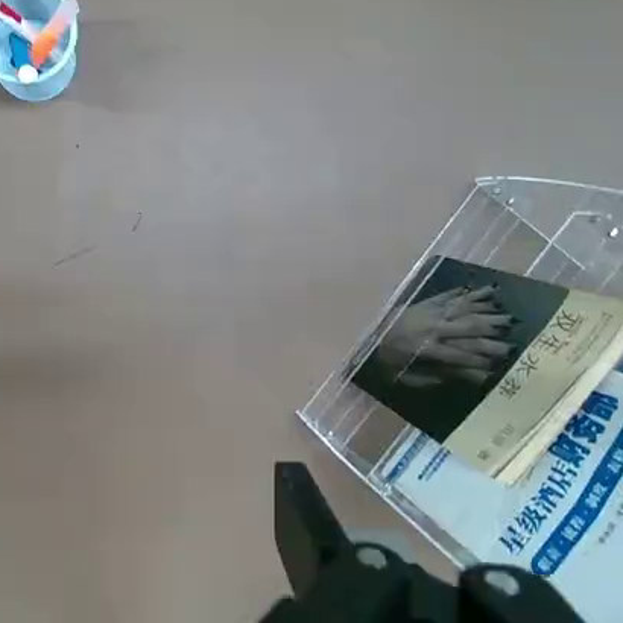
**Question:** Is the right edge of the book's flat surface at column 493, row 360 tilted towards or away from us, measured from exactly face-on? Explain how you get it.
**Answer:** Normal (right, down, forward): x=-0.65, y=-0.56, z=-0.52
Result: Towards.

